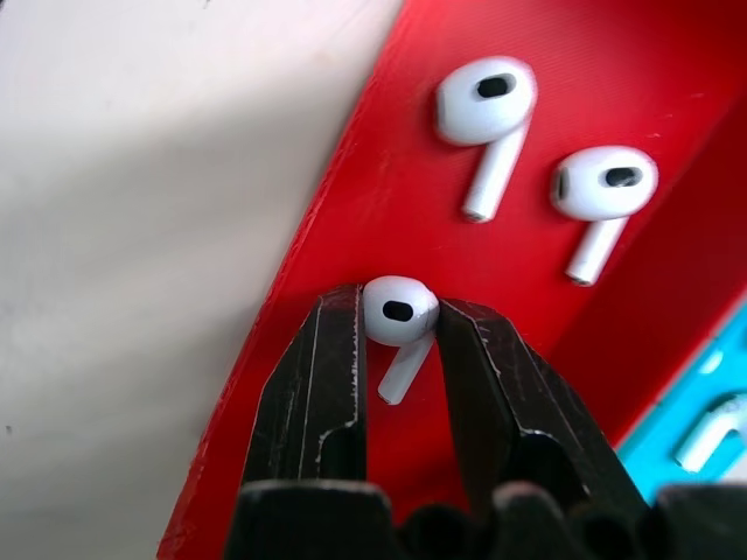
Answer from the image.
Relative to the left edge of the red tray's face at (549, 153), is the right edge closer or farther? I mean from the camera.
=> Farther.
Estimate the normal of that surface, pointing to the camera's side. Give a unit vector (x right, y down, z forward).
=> x=0.08, y=0.36, z=-0.93
